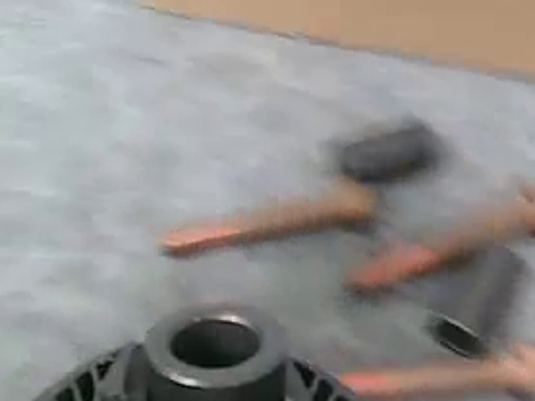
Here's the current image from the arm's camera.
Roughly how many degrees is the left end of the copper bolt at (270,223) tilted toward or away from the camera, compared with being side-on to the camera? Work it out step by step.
Ends: left (161,247); right (379,200)
Axis, right to left (right, down, forward): [-0.98, 0.21, 0.05]
Result: Away from the camera by 3 deg
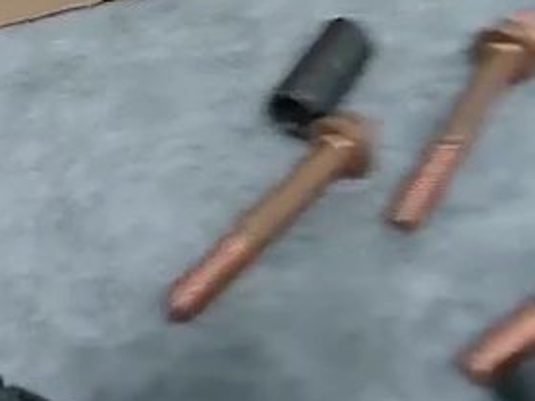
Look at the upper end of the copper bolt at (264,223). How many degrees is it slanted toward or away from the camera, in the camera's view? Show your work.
Ends: upper (365,121); lower (169,317)
Axis, lower to upper (right, down, forward): [0.63, -0.64, 0.45]
Result: Away from the camera by 26 deg
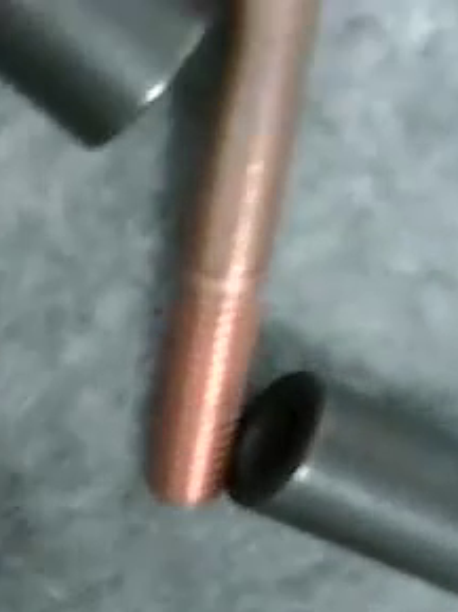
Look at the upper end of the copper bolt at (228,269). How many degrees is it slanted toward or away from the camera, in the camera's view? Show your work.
Ends: upper (279,0); lower (181,504)
Axis, lower to upper (right, down, forward): [0.15, -0.97, -0.21]
Result: Toward the camera by 11 deg
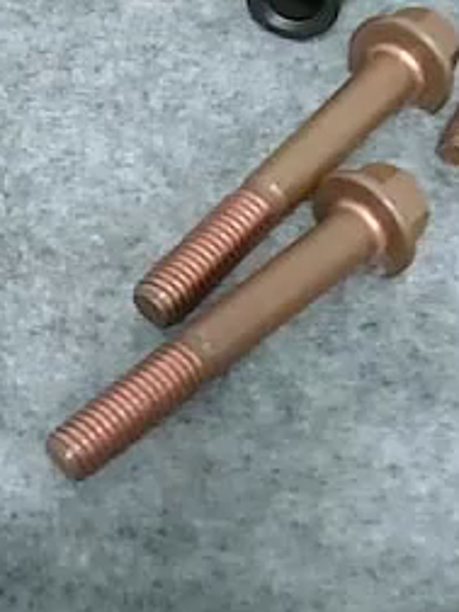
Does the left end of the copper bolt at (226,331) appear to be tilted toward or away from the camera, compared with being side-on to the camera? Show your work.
Ends: left (58,466); right (414,181)
Axis, right to left (right, down, forward): [-0.71, 0.58, -0.41]
Result: Toward the camera
